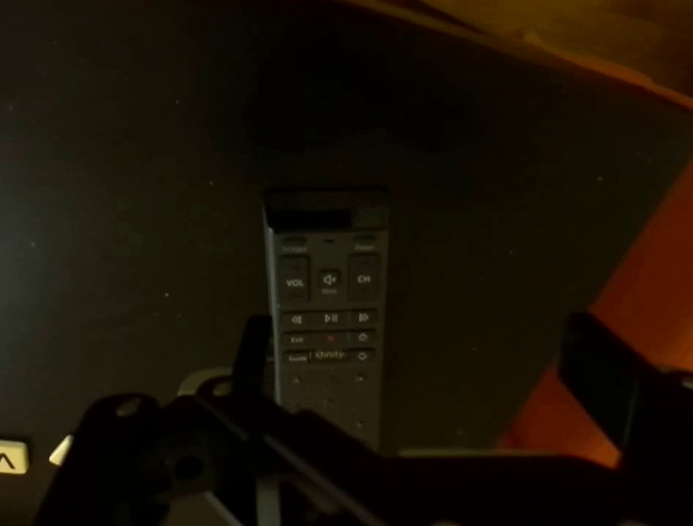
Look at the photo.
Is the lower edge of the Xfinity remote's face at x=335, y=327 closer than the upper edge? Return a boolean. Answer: False
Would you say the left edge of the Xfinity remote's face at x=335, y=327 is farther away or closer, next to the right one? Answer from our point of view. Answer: Closer.
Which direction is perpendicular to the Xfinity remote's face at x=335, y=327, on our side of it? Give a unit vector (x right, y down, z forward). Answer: (0.15, 0.51, -0.84)
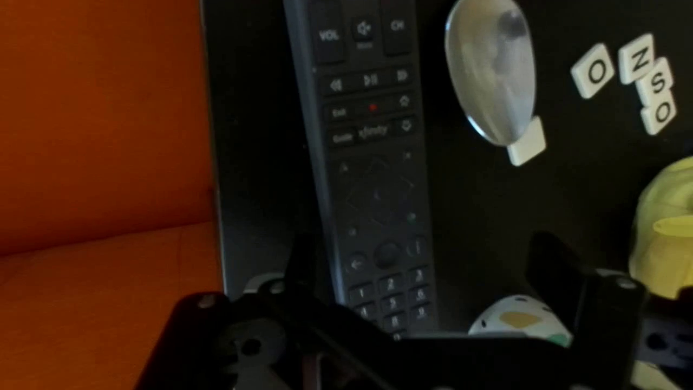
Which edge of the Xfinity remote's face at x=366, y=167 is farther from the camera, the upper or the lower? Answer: The lower edge.
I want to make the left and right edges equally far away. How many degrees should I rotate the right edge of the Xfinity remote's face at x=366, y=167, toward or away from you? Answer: Turn it toward me by 24°.
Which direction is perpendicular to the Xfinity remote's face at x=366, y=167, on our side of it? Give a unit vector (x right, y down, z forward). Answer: (0.35, 0.29, -0.89)
